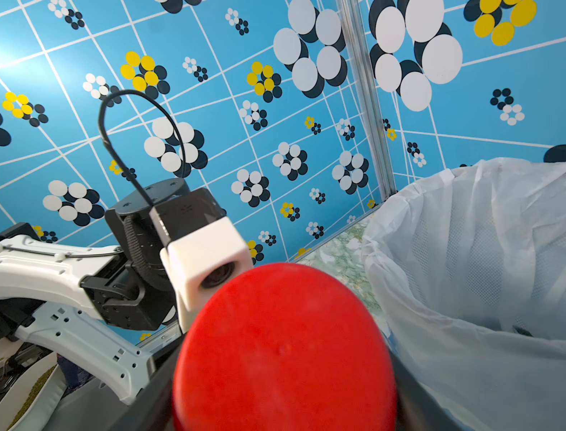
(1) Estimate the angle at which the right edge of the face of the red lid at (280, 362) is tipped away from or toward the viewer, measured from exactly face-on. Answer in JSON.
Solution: {"direction": "away", "degrees": 3}
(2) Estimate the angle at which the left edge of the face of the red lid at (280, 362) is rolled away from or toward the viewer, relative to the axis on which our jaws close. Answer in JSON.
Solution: {"direction": "toward", "degrees": 2}
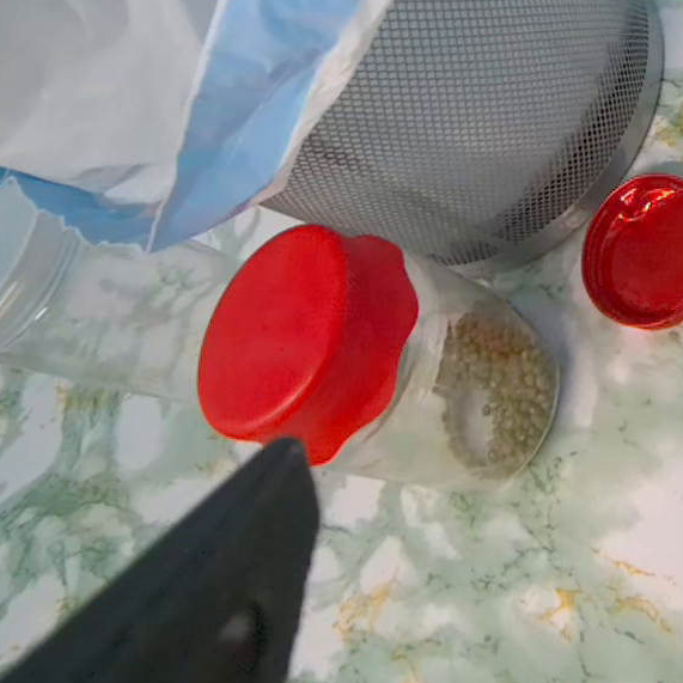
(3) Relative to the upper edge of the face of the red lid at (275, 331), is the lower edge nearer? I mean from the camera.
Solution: yes
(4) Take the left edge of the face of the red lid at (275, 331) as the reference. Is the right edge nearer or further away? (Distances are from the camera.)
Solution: nearer
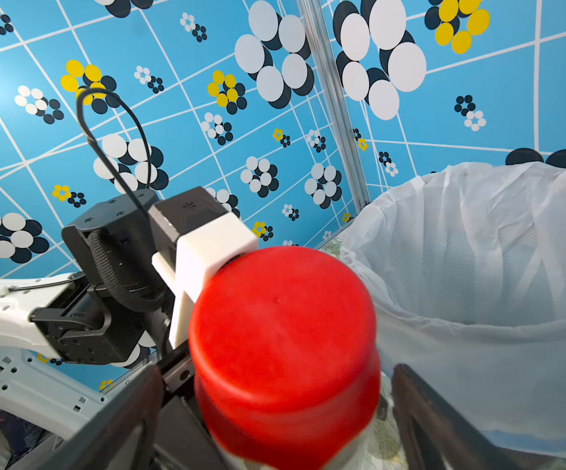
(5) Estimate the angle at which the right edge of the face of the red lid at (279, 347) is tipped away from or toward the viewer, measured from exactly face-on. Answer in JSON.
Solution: {"direction": "toward", "degrees": 2}
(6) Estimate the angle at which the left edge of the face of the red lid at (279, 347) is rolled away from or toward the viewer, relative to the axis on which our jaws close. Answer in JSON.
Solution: {"direction": "away", "degrees": 4}
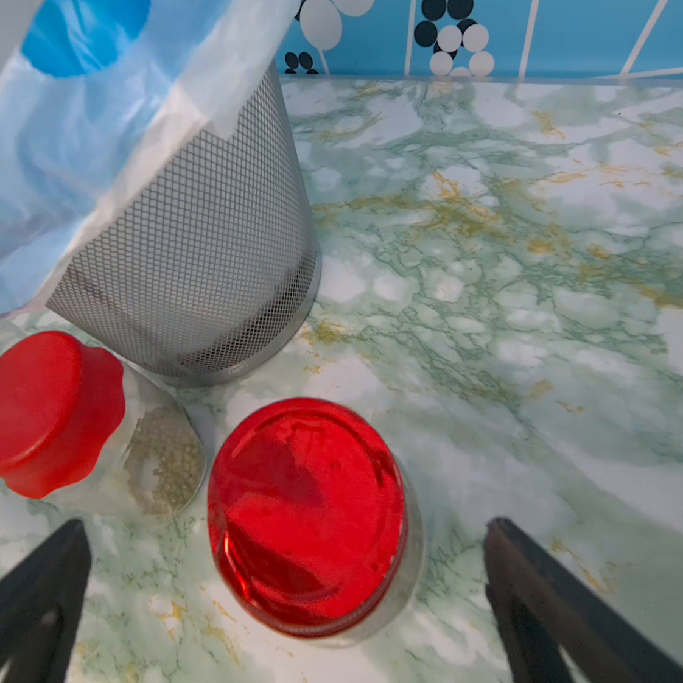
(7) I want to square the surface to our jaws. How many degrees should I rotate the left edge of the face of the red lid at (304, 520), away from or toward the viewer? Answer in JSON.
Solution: {"turn": "toward", "degrees": 14}
